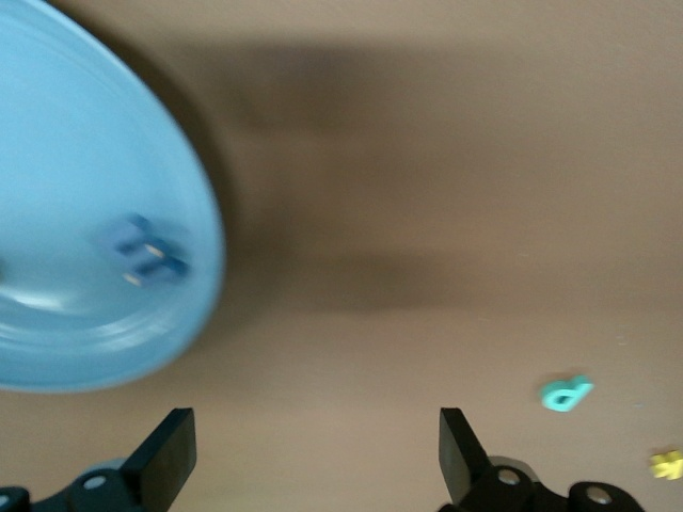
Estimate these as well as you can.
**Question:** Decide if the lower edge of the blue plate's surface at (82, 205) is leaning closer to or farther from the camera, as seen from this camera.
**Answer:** Farther.

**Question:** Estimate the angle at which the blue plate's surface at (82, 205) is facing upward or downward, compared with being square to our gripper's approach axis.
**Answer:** Down by 25°.

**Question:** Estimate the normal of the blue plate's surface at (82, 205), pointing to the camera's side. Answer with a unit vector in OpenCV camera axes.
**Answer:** x=0.05, y=0.49, z=-0.87

